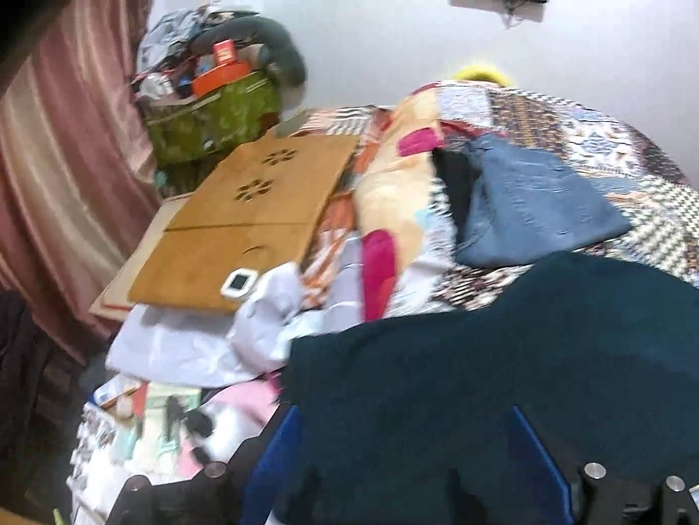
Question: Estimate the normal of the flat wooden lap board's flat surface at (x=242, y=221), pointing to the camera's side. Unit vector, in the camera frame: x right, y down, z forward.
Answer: x=-0.11, y=-0.69, z=-0.72

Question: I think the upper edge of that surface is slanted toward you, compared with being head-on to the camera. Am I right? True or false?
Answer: false

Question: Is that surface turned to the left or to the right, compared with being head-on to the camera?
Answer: left

